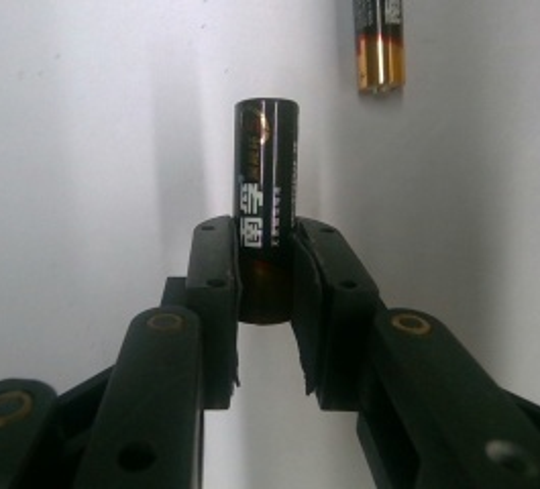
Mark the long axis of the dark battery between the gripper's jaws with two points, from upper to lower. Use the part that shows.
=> (266, 98) and (266, 323)
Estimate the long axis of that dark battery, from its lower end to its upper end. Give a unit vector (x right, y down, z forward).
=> (0.00, -0.92, -0.39)
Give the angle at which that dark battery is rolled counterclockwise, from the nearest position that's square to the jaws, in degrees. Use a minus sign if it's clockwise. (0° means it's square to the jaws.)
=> 2
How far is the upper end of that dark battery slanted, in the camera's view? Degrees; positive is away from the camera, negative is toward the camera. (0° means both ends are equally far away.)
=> -20
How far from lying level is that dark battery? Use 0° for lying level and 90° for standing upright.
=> 14°
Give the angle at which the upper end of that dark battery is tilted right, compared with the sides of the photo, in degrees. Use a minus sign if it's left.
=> 0
